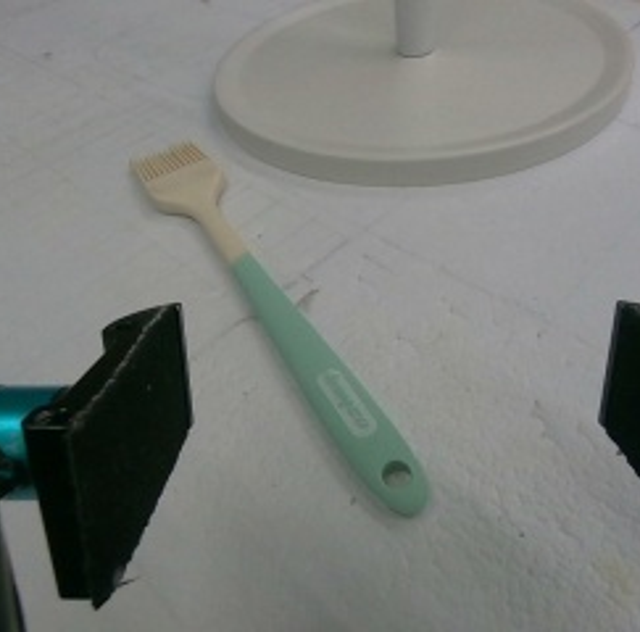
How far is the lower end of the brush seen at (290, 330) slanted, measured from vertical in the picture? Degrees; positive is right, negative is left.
35

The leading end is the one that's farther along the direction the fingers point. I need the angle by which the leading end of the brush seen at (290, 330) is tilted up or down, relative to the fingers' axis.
Up by 26 deg

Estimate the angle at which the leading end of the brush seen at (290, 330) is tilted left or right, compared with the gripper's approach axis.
Left by 32 deg

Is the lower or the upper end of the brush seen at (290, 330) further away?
Upper

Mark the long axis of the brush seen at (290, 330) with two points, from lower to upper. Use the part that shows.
(419, 512) and (158, 144)

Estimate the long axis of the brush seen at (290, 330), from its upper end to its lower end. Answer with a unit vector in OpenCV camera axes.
[0.47, 0.61, -0.64]

